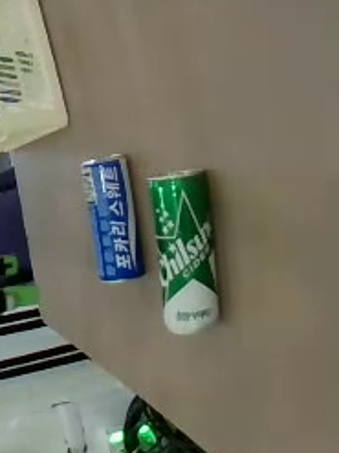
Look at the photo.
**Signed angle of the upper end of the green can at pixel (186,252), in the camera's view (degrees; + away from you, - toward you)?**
-8

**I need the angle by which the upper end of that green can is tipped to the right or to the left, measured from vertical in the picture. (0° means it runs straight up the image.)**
5° left

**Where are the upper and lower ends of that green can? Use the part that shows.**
(176,171) and (192,333)

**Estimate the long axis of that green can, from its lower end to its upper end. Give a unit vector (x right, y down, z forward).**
(-0.11, -0.99, -0.09)

